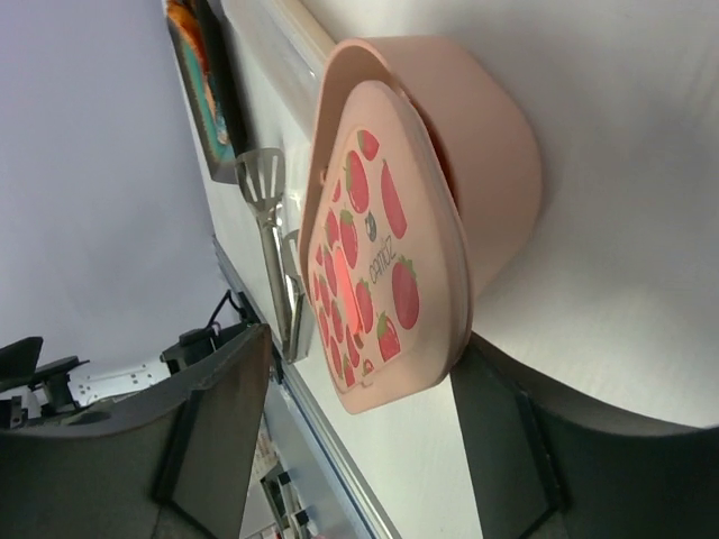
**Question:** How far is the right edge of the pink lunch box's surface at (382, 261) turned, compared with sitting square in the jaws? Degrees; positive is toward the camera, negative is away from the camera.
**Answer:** 68

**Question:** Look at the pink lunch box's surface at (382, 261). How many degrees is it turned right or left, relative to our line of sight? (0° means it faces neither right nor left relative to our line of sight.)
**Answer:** 67 degrees left

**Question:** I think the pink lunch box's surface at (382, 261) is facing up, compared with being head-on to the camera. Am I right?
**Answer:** No

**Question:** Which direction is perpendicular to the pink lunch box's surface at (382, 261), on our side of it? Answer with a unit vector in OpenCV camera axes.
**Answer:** x=-0.93, y=0.18, z=-0.33

